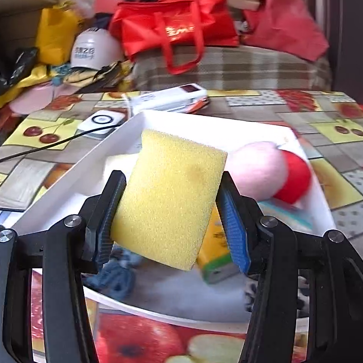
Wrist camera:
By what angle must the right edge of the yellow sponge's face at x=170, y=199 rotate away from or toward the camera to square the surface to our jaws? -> Turn it toward the camera by 3 degrees.
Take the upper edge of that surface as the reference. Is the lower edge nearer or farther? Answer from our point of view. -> Nearer.
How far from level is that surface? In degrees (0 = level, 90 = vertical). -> 35 degrees.
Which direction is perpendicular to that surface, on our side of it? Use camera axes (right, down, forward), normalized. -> x=0.11, y=-0.31, z=-0.95
